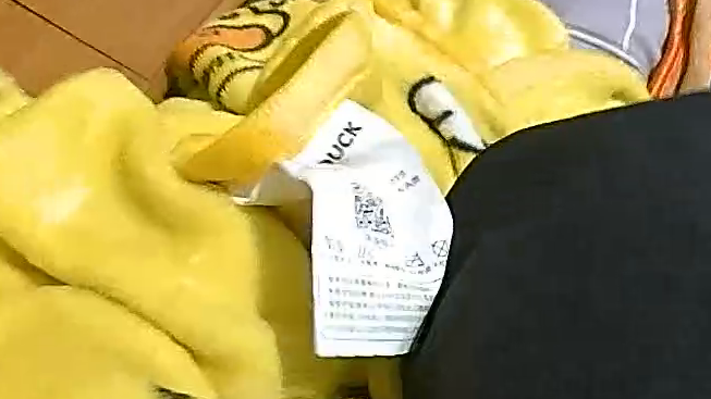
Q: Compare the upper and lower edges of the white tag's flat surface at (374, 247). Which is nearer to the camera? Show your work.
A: Normal (right, down, forward): (0.52, -0.43, -0.74)
Result: the lower edge
